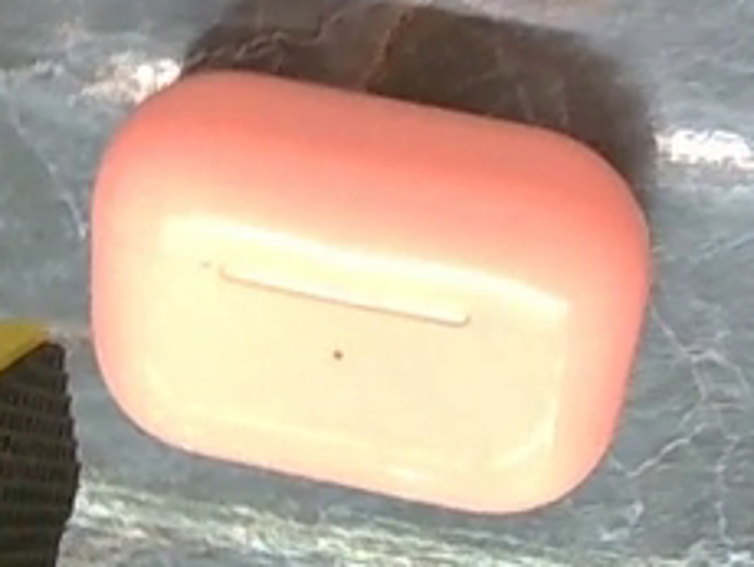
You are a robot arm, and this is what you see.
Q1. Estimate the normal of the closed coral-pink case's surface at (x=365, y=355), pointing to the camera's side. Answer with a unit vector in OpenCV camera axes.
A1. x=-0.23, y=0.56, z=-0.79

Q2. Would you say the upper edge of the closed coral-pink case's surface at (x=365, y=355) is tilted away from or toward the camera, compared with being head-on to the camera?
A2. Toward the camera

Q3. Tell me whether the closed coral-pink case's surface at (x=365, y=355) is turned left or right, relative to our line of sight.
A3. Left

